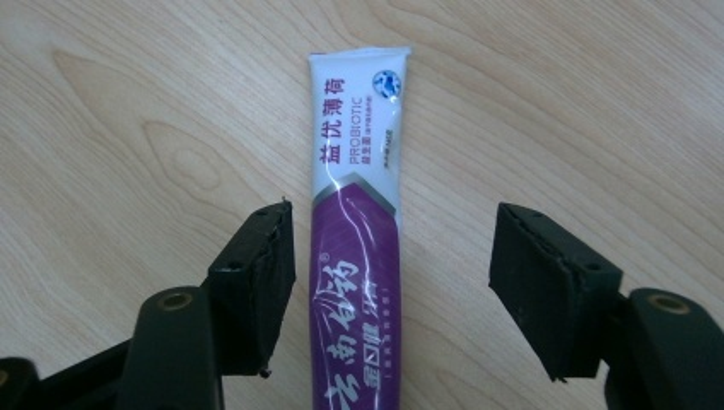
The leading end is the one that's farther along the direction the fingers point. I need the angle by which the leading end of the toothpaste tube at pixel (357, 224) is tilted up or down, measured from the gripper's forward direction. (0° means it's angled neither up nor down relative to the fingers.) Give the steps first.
Ends: upper (358, 47); lower (356, 409)
Axis, lower to upper (right, down, forward): x=0.01, y=-0.98, z=0.20
Fingers: x=-0.01, y=-0.31, z=0.95
Result: 60 degrees up
